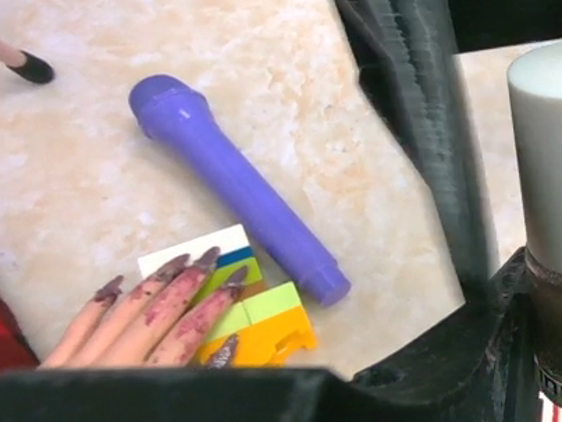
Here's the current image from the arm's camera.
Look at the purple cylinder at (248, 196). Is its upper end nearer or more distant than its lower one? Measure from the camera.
More distant
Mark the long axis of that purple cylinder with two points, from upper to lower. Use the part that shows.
(141, 80) and (342, 297)
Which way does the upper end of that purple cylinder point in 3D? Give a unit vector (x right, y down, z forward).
[-0.56, -0.67, 0.48]
